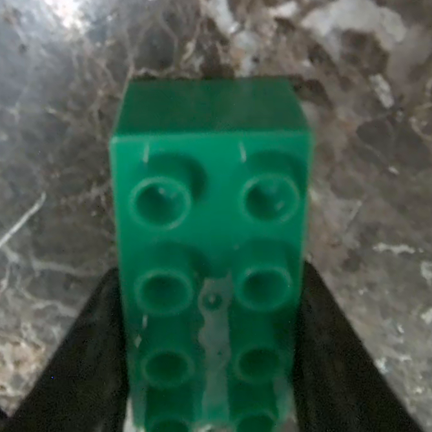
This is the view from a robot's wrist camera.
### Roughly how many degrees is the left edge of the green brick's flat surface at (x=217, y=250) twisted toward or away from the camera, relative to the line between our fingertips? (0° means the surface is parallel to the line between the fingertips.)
3° toward

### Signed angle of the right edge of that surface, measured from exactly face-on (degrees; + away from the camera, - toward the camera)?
5

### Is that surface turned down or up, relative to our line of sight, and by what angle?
40° down

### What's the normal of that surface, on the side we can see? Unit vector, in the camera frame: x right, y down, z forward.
x=0.07, y=0.59, z=-0.80

